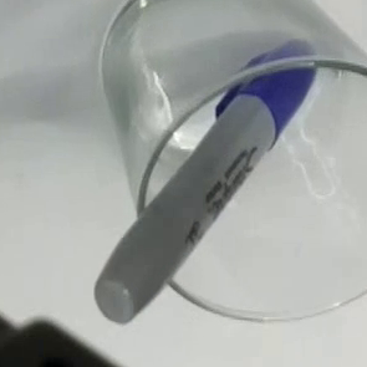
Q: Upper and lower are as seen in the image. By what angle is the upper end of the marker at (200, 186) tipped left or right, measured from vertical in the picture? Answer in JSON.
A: {"direction": "right", "degrees": 37}
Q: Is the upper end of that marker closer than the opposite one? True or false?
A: false
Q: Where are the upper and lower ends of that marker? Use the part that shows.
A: (297, 57) and (104, 315)
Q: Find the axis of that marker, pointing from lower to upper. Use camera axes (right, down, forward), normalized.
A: (0.48, -0.62, 0.62)
